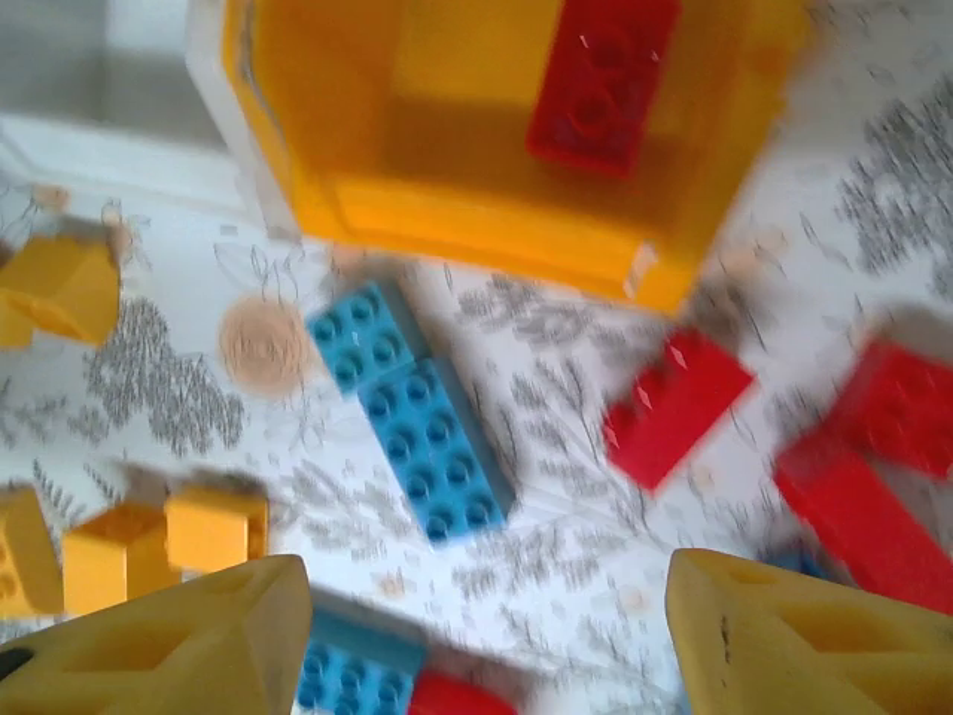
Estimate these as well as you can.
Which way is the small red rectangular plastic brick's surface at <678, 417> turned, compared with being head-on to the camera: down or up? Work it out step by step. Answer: Normal (right, down, forward): x=-0.26, y=0.15, z=-0.95
Result: down
